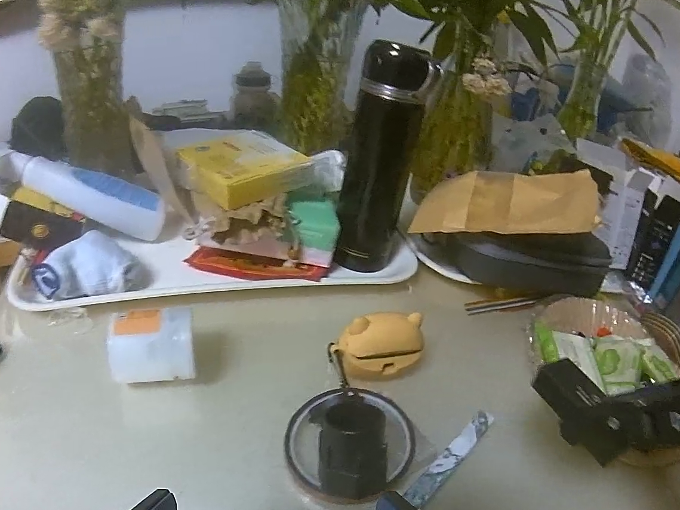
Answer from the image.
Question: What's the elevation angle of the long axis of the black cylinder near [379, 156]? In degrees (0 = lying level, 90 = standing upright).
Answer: 88 degrees

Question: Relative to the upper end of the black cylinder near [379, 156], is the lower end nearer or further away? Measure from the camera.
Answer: further away

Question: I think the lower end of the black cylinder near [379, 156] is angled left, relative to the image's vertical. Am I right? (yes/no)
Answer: yes

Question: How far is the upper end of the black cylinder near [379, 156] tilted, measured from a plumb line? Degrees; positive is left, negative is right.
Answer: 1

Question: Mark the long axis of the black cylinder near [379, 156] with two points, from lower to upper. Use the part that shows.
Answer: [358, 271] and [397, 43]

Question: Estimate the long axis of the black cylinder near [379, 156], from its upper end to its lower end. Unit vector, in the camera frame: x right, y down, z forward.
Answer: [-0.14, 0.84, 0.53]

